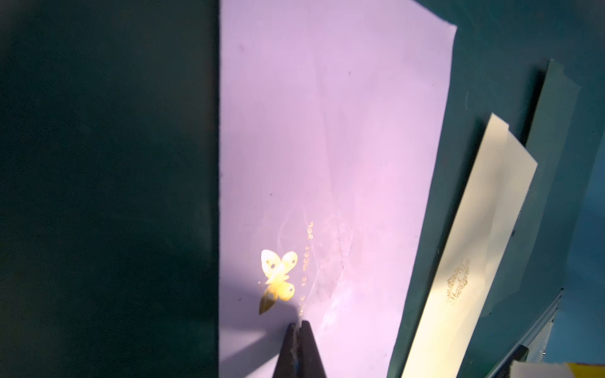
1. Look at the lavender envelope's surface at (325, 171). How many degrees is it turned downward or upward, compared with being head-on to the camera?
8° downward
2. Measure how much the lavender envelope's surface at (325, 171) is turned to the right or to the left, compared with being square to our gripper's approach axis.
29° to the right
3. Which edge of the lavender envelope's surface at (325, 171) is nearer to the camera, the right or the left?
the left edge
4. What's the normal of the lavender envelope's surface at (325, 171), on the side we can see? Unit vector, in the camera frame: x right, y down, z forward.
[0.50, 0.18, -0.85]
